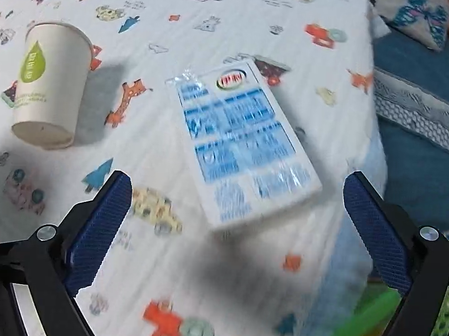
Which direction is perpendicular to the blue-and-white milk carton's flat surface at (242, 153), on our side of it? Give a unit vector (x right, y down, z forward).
x=-0.04, y=-0.42, z=-0.90
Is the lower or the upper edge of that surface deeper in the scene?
The upper edge.
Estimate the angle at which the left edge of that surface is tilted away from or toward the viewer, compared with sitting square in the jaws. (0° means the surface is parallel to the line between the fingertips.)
0°.
